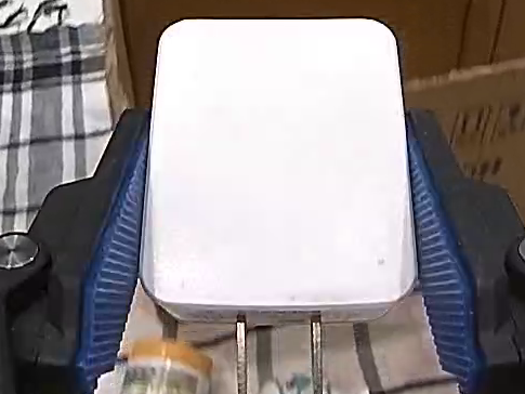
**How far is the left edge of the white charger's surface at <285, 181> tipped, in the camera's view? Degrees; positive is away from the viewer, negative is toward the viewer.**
-2

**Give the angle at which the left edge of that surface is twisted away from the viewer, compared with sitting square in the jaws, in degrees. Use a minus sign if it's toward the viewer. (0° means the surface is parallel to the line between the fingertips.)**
-1

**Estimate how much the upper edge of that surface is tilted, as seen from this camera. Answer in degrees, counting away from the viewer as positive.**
20

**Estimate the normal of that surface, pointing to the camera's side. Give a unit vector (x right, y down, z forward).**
(0.01, -0.32, -0.95)

